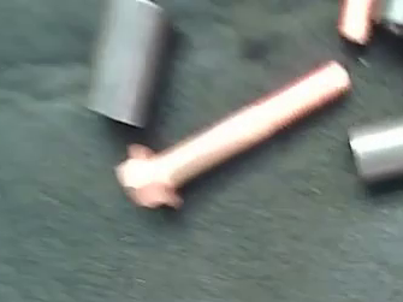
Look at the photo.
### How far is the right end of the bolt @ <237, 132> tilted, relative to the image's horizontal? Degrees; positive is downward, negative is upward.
-29

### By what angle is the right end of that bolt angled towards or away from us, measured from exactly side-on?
towards by 6°

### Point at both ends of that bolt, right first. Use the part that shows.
<346, 71> and <126, 194>

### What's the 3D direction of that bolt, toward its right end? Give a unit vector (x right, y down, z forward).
x=0.85, y=-0.50, z=-0.17

